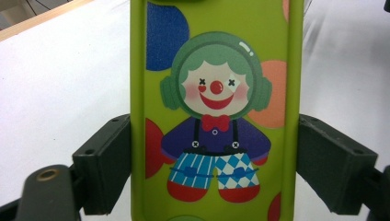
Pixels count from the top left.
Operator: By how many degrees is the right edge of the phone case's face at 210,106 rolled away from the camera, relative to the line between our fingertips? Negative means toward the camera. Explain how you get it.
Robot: Normal (right, down, forward): (-0.03, 0.08, -1.00)
Line between the fingertips: (1.00, 0.00, 0.00)
Result: -2
